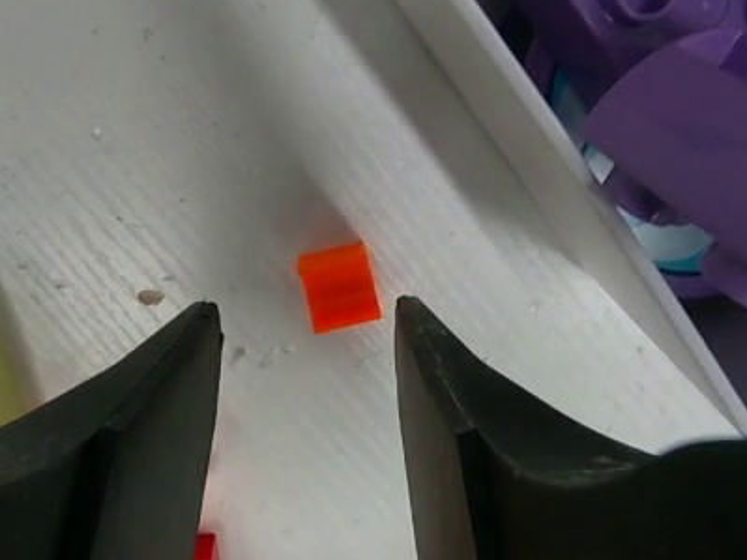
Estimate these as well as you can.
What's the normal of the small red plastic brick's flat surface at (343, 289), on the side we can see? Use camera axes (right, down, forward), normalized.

[0.04, 0.23, -0.97]

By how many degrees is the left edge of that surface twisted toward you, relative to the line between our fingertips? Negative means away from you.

0

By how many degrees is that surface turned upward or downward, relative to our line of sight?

14° down

